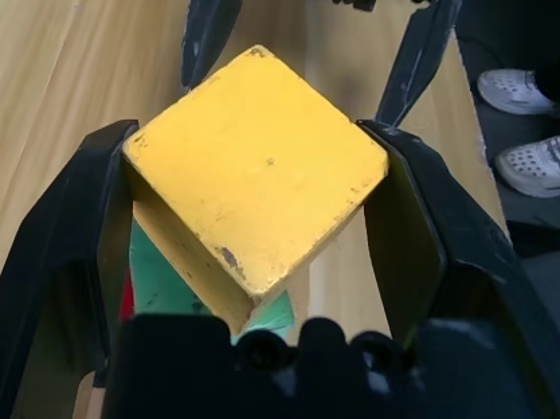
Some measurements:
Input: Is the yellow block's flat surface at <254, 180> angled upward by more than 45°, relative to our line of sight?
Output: no
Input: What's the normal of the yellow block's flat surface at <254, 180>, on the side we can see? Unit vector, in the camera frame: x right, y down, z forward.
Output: [0.14, -0.37, -0.92]
